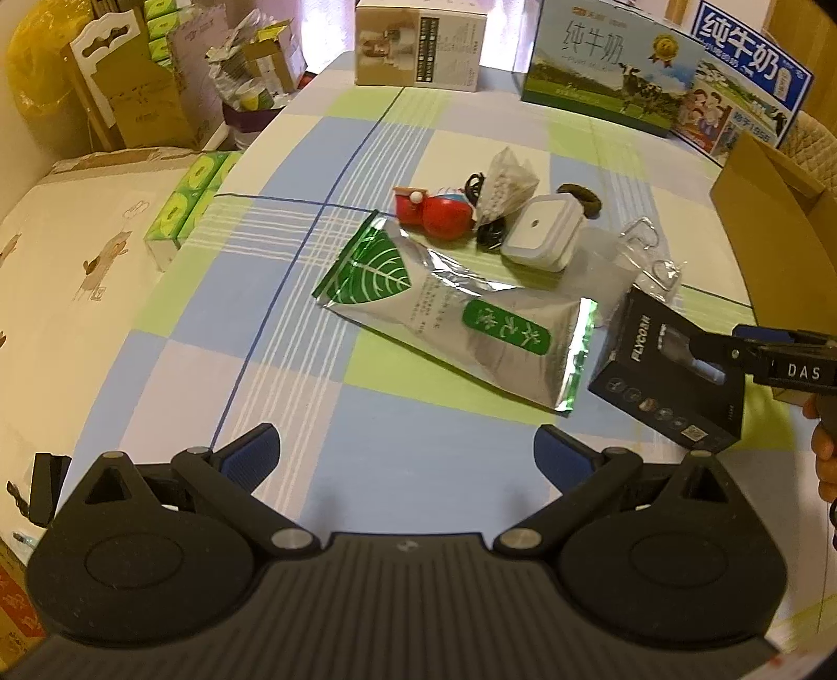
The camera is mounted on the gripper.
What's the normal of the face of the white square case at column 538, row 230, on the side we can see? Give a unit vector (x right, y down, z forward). x=-0.77, y=-0.44, z=-0.47
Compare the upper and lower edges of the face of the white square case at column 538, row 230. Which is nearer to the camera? lower
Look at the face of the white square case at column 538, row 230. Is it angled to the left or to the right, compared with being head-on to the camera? left
